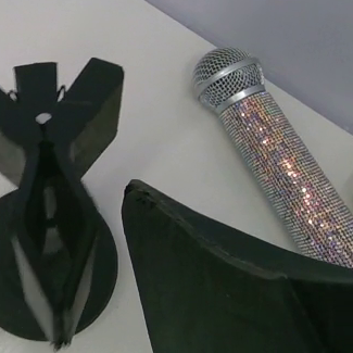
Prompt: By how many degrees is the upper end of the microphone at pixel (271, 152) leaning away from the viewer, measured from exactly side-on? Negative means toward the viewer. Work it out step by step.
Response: Ends: upper (209, 51); lower (344, 269)
Axis, lower to upper (right, down, forward): x=-0.44, y=-0.90, z=0.05
Result: 1

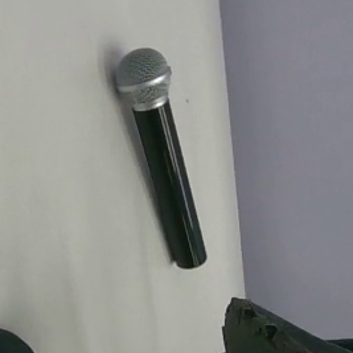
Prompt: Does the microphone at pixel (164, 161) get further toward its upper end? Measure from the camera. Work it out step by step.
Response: Ends: upper (136, 49); lower (192, 267)
Axis, lower to upper (right, down, forward): x=-0.22, y=-0.86, z=-0.46
Result: No.

